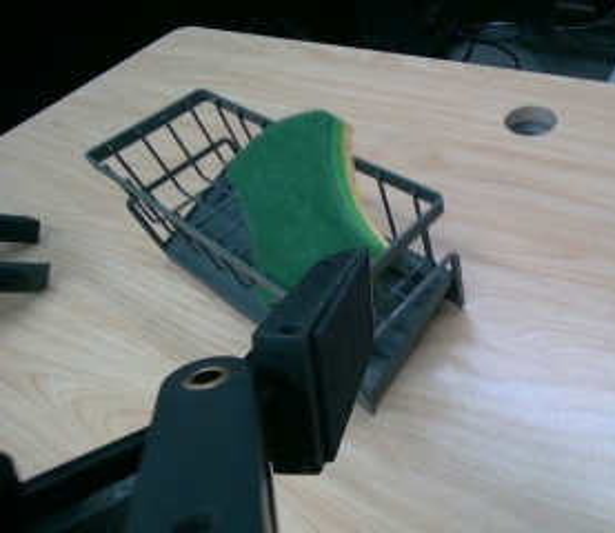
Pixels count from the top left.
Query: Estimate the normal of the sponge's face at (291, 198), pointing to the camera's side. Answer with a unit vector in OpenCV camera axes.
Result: [-0.64, -0.12, -0.76]
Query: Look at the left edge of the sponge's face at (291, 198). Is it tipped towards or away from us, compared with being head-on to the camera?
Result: Away
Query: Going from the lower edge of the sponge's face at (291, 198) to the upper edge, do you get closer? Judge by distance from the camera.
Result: No
